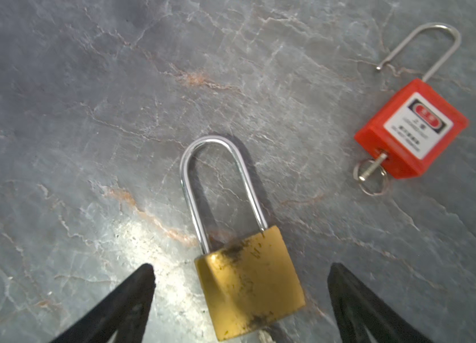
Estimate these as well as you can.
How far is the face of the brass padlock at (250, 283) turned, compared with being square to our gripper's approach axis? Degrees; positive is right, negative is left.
-6
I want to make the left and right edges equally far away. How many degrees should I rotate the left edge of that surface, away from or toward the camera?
Turn it toward the camera by 1 deg.
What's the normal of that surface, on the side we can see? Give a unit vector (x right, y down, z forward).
[-0.08, -0.11, -0.99]
